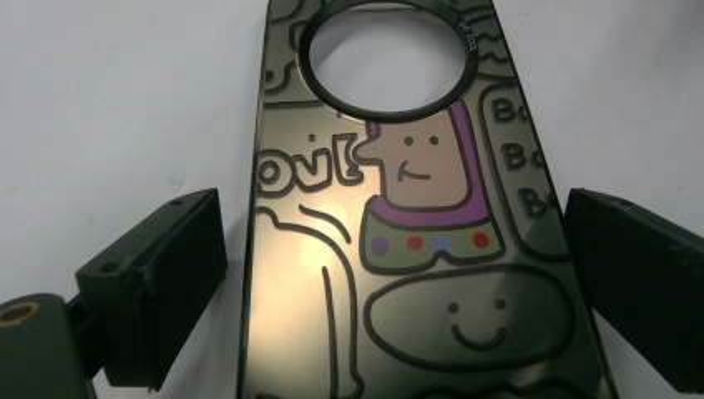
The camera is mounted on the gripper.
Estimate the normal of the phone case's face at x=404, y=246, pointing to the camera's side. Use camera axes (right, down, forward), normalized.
[-0.02, -0.42, -0.91]
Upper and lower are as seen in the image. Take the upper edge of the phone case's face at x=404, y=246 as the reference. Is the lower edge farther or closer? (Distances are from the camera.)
closer
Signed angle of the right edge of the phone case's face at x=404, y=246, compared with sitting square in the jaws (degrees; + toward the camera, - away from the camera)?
1
